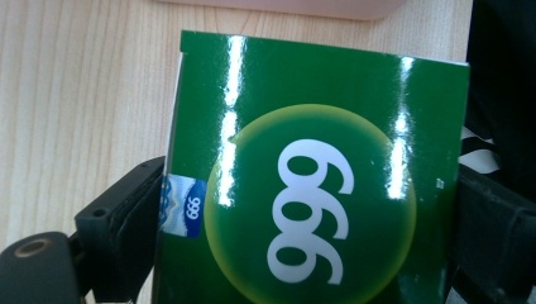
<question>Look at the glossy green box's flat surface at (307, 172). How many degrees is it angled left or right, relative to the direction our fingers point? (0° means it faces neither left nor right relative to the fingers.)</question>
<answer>1 degree left.</answer>
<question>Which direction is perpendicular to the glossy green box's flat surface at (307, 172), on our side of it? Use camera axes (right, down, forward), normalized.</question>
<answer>(-0.02, 0.02, -1.00)</answer>
